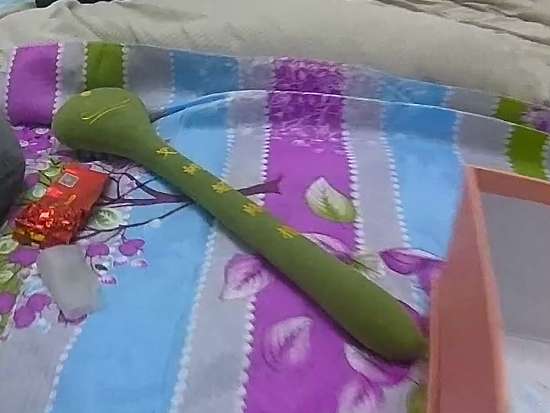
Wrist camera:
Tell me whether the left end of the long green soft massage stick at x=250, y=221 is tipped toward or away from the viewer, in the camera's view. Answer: away from the viewer
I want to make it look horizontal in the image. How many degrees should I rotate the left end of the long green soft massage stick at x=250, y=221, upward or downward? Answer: turn it downward by 37 degrees
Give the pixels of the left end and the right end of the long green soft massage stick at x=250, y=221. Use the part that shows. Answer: x=67, y=95 and x=420, y=364
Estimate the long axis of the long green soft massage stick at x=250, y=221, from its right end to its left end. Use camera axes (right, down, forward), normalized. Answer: (-0.67, -0.47, 0.58)
